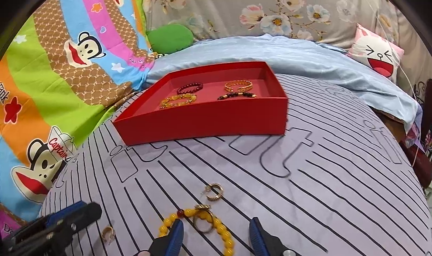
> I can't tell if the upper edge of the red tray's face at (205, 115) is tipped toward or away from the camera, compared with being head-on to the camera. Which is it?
Toward the camera
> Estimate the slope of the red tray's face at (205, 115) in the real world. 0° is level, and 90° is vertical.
88°
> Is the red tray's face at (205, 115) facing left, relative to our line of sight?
Yes
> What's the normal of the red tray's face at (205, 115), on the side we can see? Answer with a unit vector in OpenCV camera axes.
x=-0.12, y=0.59, z=-0.80
